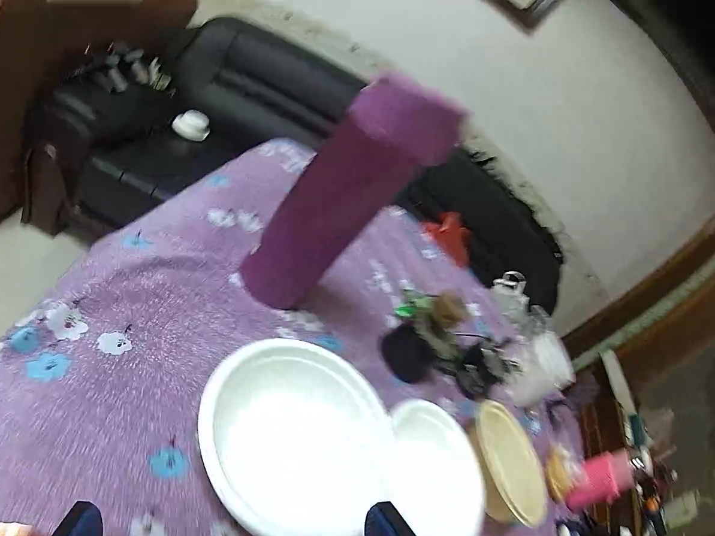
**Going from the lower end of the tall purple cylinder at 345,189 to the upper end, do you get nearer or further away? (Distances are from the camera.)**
Nearer

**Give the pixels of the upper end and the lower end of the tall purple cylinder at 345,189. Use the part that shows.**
435,86 and 256,299

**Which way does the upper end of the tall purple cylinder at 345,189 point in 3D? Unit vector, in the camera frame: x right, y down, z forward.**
x=0.63, y=-0.62, z=-0.48

